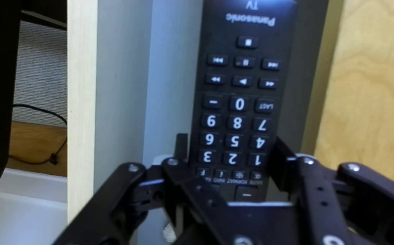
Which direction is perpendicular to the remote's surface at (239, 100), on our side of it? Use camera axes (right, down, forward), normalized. [0.09, 0.18, -0.98]
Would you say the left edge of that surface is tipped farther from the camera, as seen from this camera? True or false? false
